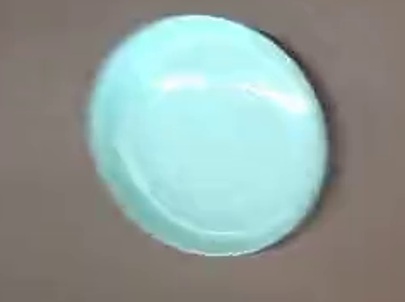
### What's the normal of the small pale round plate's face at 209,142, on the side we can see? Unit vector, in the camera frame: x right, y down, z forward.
(-0.46, 0.06, -0.88)

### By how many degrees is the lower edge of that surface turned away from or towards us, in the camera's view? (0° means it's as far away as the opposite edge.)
3 degrees away

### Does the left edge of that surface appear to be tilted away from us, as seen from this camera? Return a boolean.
True

